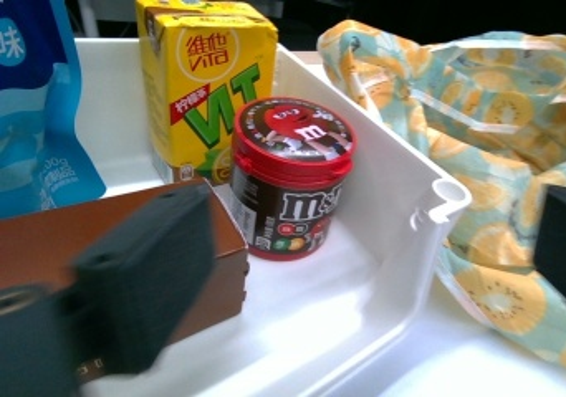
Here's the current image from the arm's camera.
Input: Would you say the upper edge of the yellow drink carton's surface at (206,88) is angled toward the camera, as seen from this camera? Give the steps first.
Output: Normal (right, down, forward): [0.53, 0.59, -0.61]
Result: Yes.
